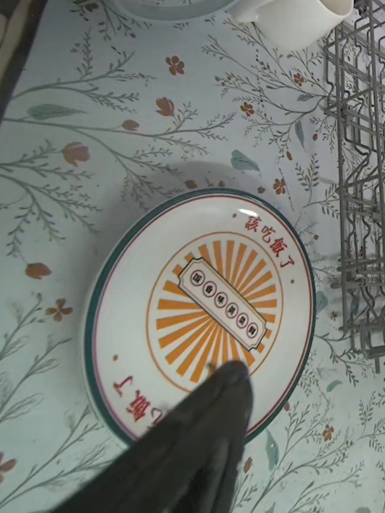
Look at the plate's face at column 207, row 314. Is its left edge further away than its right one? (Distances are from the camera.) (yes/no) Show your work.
Normal (right, down, forward): (0.50, -0.10, -0.86)
Result: no
